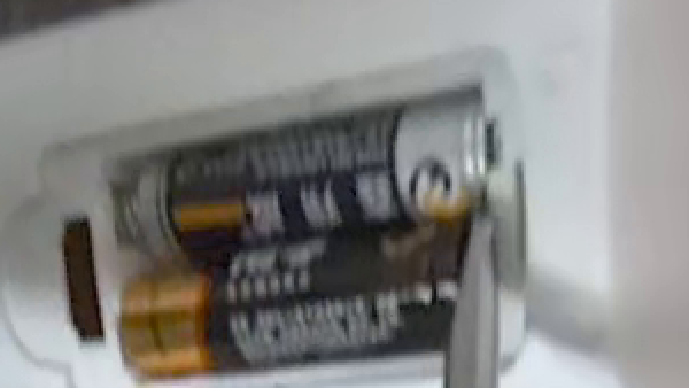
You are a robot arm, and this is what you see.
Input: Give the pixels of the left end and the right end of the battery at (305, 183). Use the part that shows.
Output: (119, 220) and (493, 147)
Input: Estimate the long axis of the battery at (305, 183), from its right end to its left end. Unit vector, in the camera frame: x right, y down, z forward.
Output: (-0.83, 0.14, 0.54)
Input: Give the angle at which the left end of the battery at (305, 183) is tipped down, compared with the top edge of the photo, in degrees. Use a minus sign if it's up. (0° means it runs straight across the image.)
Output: 11
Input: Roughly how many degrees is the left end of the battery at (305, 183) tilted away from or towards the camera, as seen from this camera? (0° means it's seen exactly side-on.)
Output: 35° away
